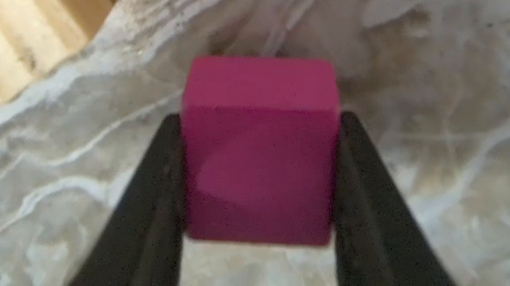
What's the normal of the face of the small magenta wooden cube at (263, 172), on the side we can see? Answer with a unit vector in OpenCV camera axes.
(-0.04, 0.59, -0.80)
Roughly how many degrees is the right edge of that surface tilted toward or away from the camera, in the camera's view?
toward the camera by 2 degrees
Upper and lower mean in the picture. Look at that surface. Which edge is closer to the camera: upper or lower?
the upper edge
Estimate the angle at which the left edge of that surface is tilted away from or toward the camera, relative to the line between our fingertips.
away from the camera by 2 degrees
